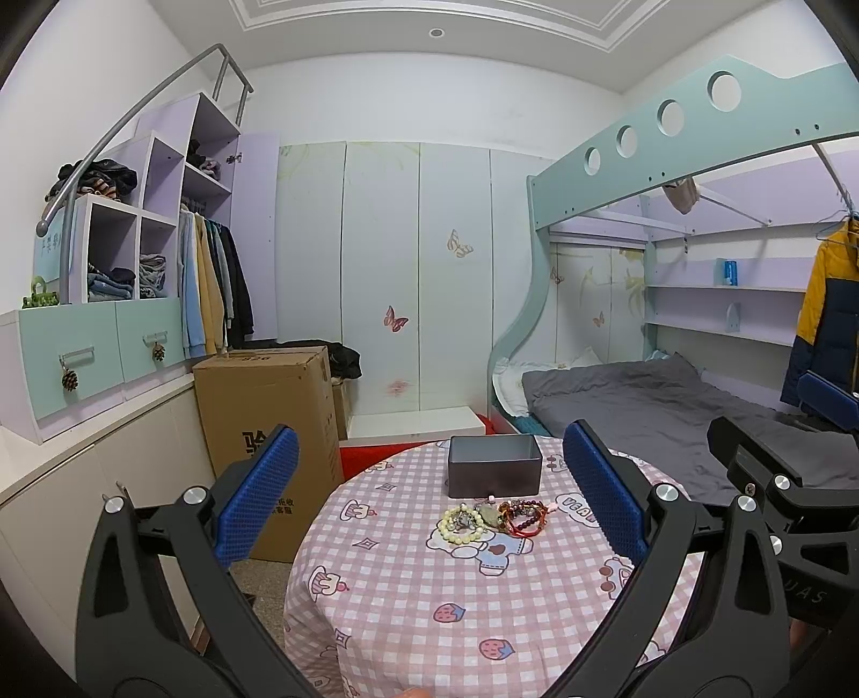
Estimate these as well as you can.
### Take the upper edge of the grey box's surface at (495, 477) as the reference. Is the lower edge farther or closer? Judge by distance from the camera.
farther

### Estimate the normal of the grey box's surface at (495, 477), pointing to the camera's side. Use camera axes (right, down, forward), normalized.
[-0.10, 0.16, -0.98]

